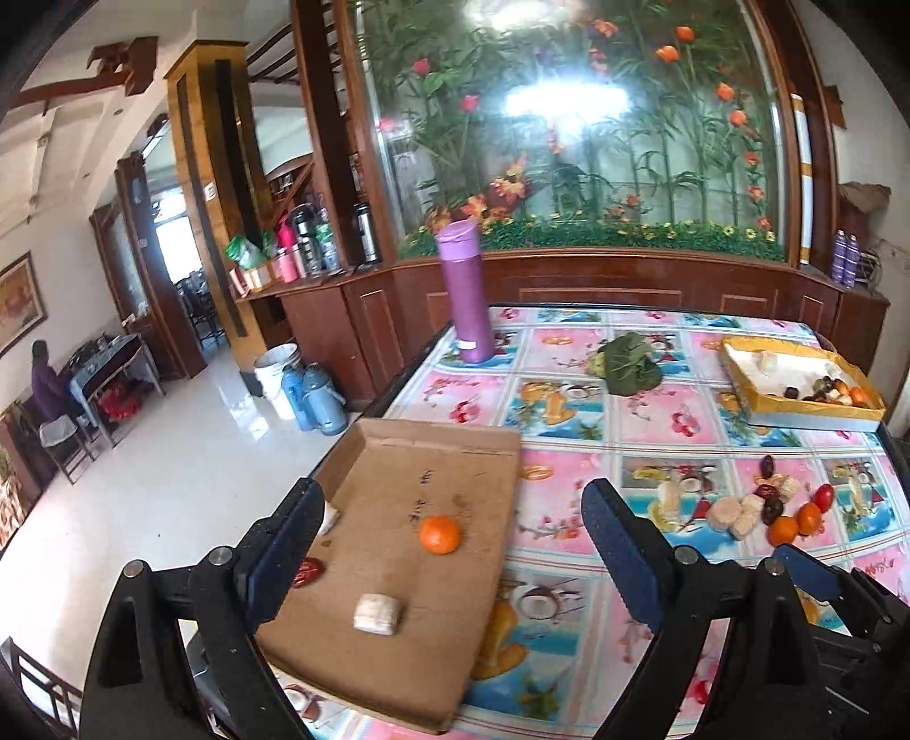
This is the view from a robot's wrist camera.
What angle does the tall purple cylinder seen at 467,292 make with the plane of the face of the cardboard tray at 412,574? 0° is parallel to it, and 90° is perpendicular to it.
89°.

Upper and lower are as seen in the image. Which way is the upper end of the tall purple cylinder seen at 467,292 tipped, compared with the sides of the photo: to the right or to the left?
Left.

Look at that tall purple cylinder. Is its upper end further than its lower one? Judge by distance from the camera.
No.

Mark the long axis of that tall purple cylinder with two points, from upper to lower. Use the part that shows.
454,222 and 479,363

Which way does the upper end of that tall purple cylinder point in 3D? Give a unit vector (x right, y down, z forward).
[-0.17, -0.85, -0.49]

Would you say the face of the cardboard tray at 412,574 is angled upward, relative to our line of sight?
Yes.

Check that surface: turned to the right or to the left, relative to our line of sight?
Left.

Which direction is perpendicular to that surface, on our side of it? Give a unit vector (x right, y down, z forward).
[-0.16, -0.85, -0.50]

